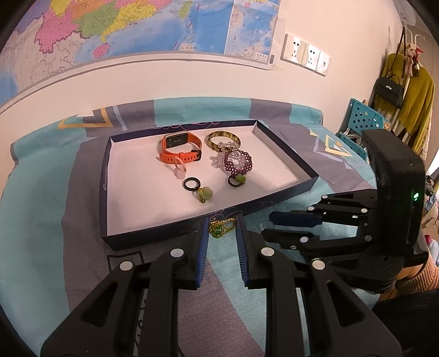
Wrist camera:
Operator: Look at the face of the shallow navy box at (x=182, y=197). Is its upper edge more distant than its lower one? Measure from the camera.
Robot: yes
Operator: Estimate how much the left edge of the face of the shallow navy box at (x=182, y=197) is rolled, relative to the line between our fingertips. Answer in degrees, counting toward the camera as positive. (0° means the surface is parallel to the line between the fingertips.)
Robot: 8
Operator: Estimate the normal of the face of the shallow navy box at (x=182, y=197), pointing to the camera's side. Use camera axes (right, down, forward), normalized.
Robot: x=0.15, y=-0.71, z=-0.69
